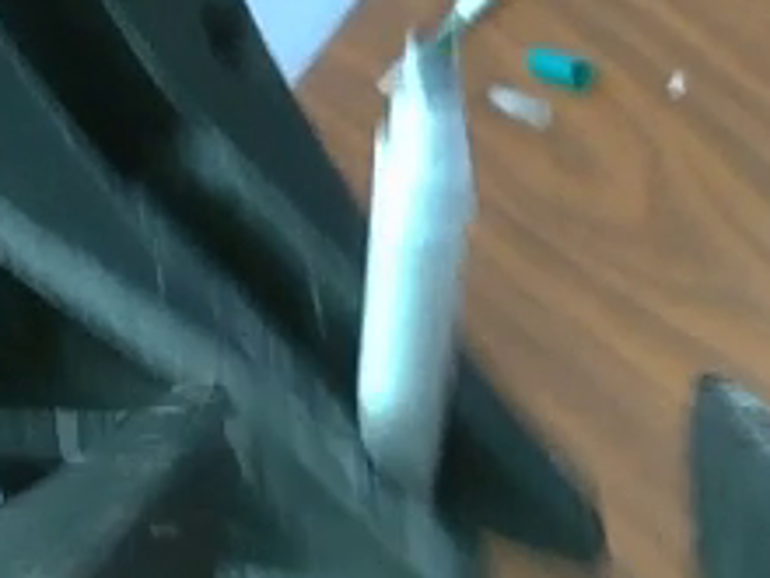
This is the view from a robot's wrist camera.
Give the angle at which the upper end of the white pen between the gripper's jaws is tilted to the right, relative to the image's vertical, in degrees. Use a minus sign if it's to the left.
3
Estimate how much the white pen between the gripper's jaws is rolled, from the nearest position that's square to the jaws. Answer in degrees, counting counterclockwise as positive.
-4
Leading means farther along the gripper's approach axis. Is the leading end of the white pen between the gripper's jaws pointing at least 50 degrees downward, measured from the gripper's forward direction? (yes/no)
No
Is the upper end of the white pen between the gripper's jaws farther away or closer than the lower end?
Closer
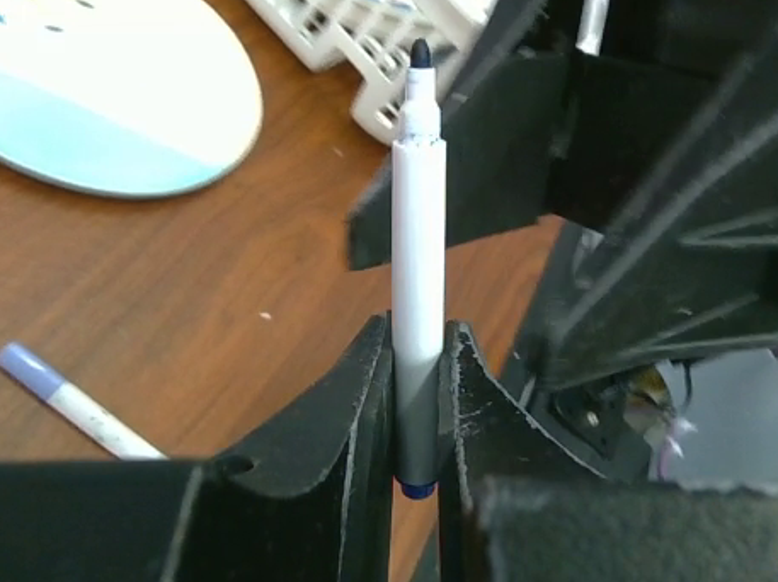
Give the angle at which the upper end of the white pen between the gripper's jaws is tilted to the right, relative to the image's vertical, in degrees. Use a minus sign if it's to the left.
1
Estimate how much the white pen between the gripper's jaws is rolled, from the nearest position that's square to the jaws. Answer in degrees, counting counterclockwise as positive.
-1
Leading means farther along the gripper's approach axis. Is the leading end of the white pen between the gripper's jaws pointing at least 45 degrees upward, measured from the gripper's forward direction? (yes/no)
Yes
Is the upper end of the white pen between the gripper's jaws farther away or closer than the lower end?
Closer
